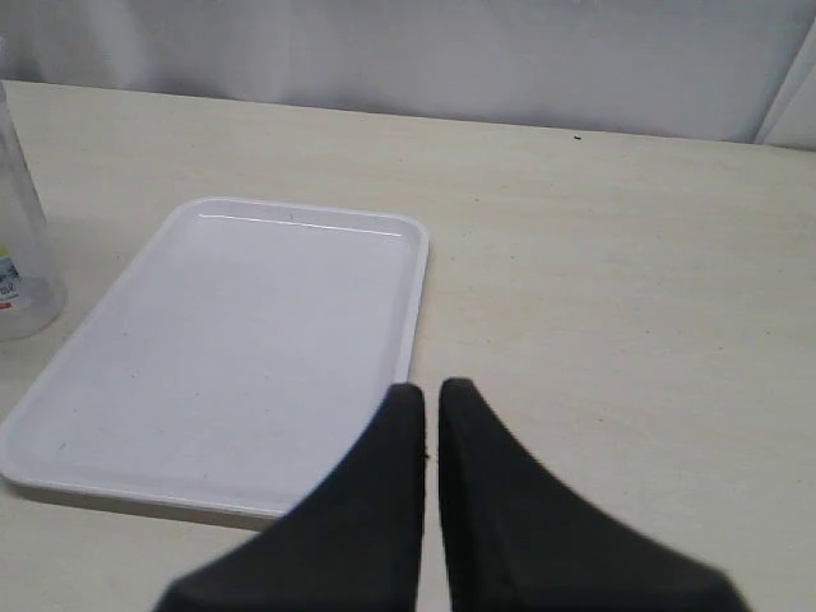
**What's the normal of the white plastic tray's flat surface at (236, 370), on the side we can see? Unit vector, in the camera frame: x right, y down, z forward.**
(0.05, -0.76, -0.65)

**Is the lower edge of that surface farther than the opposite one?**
nope

